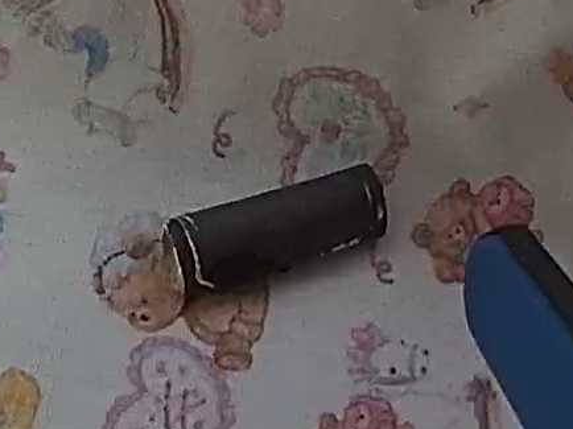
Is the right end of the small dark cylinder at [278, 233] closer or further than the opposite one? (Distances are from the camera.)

Further.

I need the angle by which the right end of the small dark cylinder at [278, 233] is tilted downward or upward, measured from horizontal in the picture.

Upward by 19°.

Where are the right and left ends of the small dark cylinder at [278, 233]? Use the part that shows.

[386, 194] and [168, 269]

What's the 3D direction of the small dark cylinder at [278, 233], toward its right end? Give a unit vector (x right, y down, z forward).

[0.87, -0.29, 0.39]

